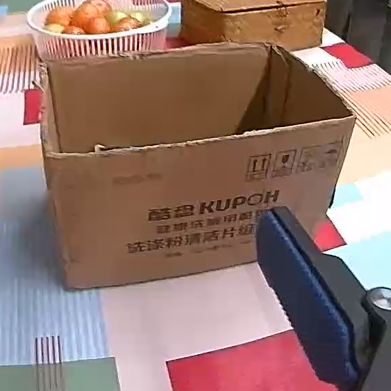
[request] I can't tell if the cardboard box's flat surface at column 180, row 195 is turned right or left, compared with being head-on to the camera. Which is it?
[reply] right
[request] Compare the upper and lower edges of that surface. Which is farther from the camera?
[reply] lower
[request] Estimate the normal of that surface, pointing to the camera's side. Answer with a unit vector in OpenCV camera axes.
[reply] (0.27, 0.68, -0.68)
